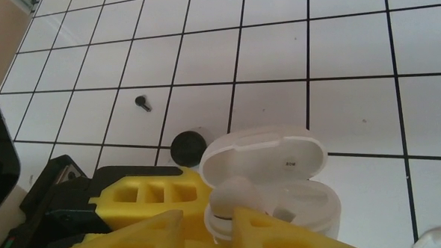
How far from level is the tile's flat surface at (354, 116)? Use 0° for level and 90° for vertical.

0°

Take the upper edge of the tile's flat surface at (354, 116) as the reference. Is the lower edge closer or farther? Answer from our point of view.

closer

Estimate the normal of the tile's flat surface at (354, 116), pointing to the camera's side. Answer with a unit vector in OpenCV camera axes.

[-0.28, -0.38, -0.88]

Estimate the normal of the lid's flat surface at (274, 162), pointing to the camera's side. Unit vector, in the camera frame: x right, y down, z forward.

[-0.03, 0.59, -0.81]

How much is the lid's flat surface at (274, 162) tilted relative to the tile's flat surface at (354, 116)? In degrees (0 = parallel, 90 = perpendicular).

60°

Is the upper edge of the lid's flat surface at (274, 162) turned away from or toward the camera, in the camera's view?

toward the camera

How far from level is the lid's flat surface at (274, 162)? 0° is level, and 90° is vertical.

60°

